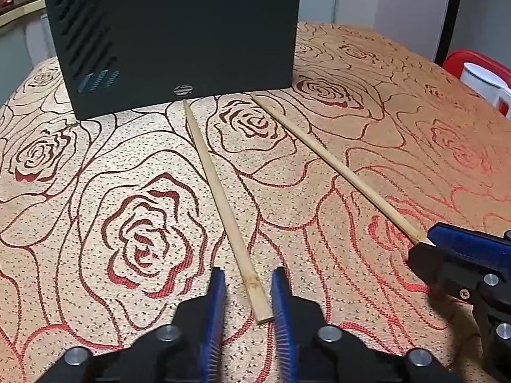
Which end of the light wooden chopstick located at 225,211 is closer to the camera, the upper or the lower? Lower
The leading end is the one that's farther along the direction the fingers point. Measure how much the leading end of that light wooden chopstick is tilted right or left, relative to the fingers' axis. 21 deg left
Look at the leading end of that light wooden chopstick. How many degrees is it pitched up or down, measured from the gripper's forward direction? 32 deg up
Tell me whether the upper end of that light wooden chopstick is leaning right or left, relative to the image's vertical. Left
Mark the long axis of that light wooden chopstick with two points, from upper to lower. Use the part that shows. 185,100 and 267,321
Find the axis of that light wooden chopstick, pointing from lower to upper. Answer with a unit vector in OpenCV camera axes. (-0.33, -0.67, 0.66)
